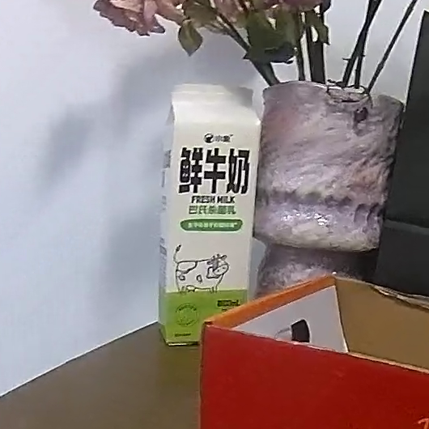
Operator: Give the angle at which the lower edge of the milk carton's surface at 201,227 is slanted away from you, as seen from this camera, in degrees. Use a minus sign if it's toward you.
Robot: 5
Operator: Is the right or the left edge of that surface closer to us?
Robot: the left edge
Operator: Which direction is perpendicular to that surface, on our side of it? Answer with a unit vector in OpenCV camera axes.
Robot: [0.17, 0.06, -0.98]
